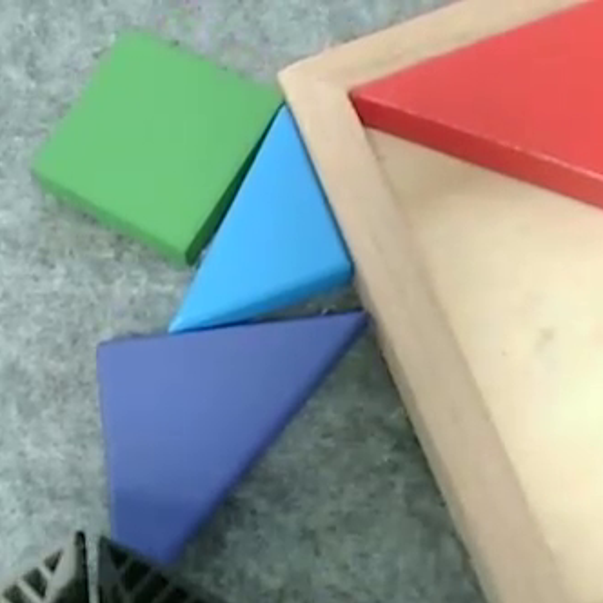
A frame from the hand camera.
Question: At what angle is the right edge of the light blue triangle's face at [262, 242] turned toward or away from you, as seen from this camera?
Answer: Toward by 3°.

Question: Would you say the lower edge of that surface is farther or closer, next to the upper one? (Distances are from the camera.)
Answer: Closer.

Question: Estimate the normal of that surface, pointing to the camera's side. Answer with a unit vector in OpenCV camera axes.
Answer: (0.01, -0.38, -0.93)

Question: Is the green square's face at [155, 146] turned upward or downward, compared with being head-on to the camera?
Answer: Up.

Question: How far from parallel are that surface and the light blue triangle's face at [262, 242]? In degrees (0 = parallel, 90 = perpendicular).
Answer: 1°.

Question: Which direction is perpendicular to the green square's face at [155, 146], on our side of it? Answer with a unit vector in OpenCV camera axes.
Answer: (0.03, -0.37, -0.93)

